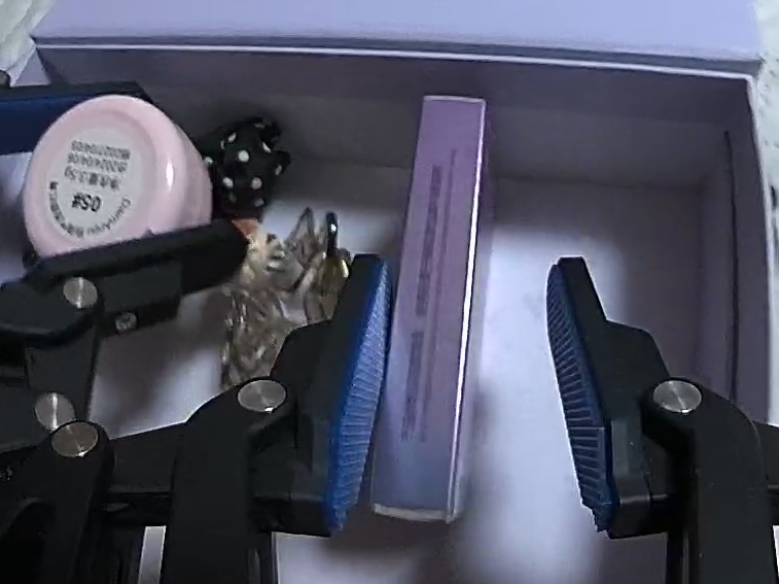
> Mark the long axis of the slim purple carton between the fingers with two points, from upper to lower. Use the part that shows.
x=456, y=97 and x=414, y=519
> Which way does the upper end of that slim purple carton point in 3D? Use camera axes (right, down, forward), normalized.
(0.13, -0.96, 0.26)
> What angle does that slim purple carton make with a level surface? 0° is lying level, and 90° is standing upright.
1°
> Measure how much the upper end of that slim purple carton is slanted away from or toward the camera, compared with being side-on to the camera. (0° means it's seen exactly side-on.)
Away by 16°
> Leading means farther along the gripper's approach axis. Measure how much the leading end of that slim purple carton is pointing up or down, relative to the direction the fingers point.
Up by 43°
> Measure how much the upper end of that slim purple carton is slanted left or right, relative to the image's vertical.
Right by 6°
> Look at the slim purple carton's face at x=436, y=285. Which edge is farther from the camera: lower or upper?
Upper
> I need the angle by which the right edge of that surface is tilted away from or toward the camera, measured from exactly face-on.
Toward by 5°
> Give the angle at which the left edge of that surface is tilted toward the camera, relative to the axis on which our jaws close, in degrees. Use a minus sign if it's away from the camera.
-2
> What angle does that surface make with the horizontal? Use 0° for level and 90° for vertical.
5°
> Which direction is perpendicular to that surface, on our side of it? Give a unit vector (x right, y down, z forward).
(-0.15, -0.28, -0.95)
